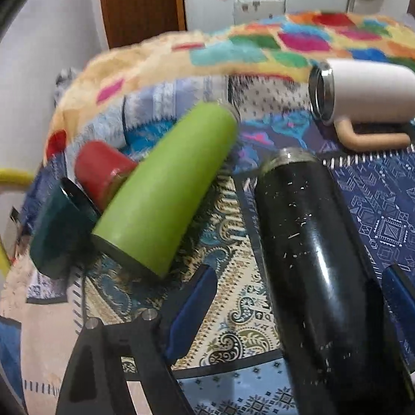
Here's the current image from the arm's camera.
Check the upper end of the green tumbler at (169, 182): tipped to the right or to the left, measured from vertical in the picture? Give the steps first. Ends: upper (230, 104); lower (122, 267)
Result: to the right
